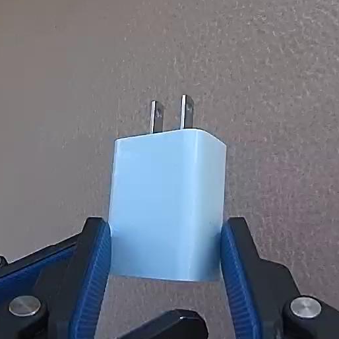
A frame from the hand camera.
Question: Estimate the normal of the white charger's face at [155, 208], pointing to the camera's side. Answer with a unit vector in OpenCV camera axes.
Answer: (-0.46, -0.23, -0.86)

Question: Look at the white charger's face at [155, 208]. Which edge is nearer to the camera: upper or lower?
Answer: Lower.

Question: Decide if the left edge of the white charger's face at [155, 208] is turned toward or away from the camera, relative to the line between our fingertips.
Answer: Away.

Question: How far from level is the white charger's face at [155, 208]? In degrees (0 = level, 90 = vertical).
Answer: 8°.

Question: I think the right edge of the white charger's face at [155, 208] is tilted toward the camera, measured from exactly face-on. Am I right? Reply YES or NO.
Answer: YES

